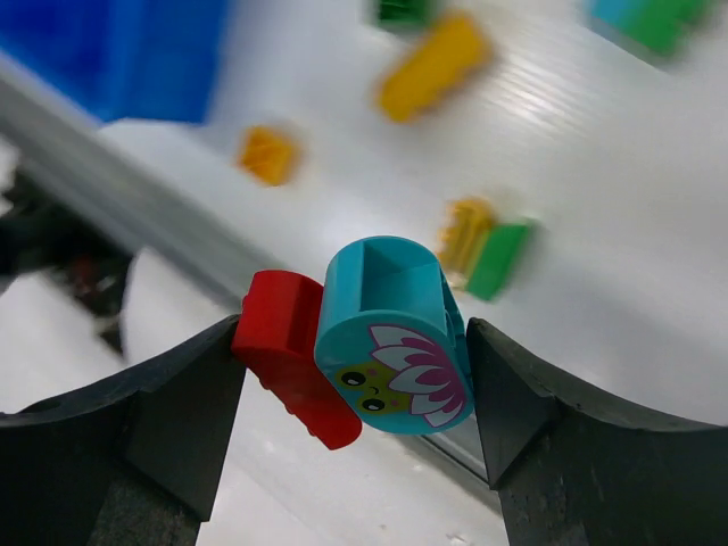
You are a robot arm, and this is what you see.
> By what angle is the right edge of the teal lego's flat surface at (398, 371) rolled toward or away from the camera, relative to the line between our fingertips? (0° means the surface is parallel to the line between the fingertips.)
1° away
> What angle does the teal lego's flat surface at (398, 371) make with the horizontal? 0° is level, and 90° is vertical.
38°
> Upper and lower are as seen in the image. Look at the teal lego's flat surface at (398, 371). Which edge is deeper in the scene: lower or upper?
Lower
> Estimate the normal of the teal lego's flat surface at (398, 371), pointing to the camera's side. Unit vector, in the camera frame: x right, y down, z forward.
[-0.01, 0.67, -0.75]
